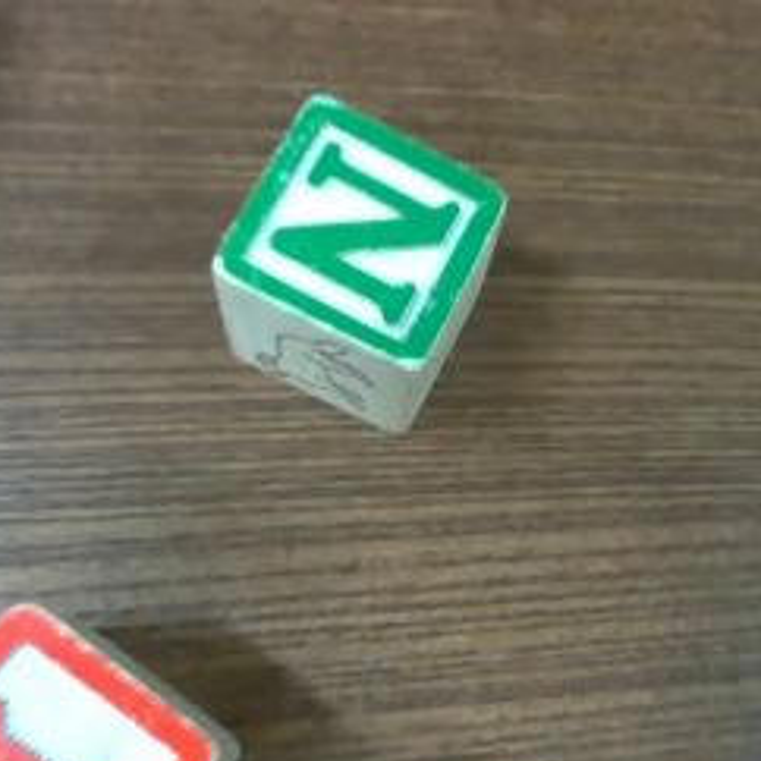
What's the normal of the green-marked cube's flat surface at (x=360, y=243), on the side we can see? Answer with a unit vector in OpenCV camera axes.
(0.01, -0.31, -0.95)

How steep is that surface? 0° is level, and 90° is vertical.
4°.

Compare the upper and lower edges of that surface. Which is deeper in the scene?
The upper edge.

